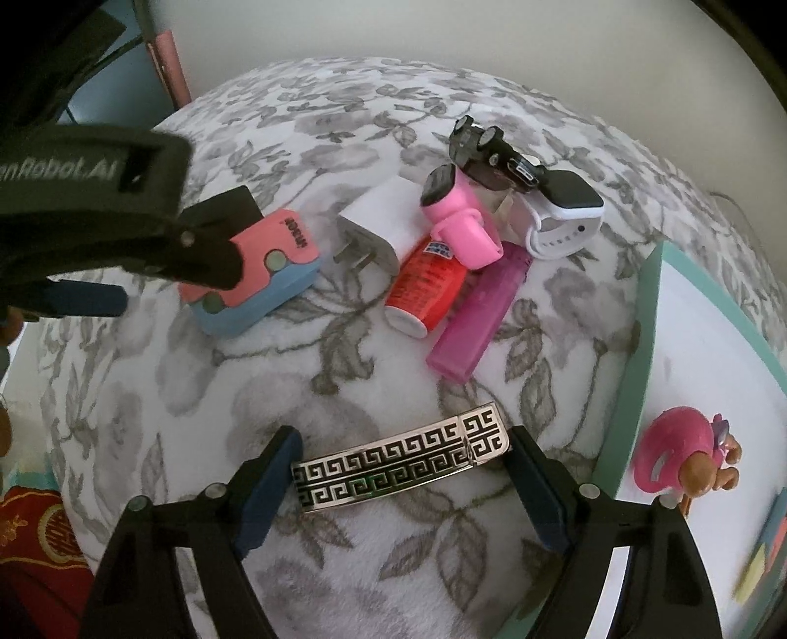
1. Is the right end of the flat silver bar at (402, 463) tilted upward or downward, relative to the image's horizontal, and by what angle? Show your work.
Ends: right (505, 424); left (296, 493)
Result: Upward by 18 degrees
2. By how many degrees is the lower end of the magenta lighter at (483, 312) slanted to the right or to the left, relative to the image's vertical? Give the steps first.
Ends: lower (440, 374); upper (523, 248)
Result: To the left by 33 degrees
